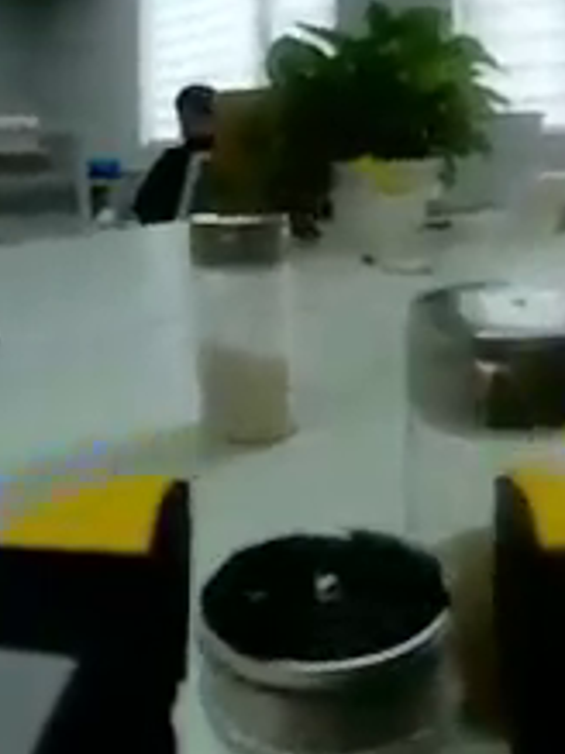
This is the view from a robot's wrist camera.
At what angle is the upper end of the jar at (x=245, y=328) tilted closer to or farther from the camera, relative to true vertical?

1° closer to the camera

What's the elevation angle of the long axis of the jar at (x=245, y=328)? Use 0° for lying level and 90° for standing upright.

89°

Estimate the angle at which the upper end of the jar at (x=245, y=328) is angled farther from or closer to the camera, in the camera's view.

17° closer to the camera

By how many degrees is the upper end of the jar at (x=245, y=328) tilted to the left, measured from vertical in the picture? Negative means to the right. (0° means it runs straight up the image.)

3

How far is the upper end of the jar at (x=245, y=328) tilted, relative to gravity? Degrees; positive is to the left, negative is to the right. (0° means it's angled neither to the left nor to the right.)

0

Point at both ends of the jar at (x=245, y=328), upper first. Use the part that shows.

(x=240, y=214) and (x=251, y=441)

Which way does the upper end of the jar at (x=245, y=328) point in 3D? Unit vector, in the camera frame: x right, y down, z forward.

(-0.03, -0.94, -0.35)

